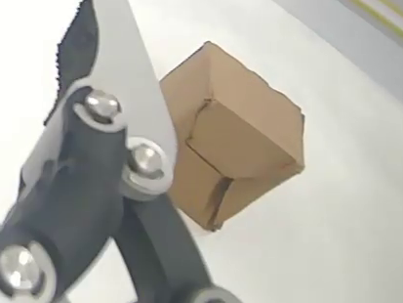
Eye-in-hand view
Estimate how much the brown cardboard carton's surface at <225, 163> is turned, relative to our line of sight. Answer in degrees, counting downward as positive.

35

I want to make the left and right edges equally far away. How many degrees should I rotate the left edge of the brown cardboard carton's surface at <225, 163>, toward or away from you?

Turn it 6 deg toward me.

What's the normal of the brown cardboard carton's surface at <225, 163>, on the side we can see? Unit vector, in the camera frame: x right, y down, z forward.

(-0.11, 0.56, -0.82)

